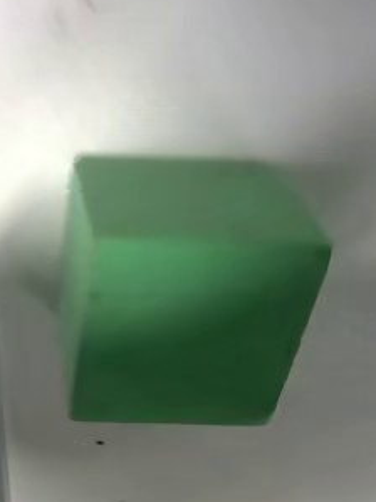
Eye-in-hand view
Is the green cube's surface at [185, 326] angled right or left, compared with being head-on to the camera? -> Right.
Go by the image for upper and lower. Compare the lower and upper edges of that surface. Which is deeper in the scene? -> Lower.
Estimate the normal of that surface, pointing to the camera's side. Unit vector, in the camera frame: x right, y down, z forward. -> x=0.25, y=0.41, z=-0.88
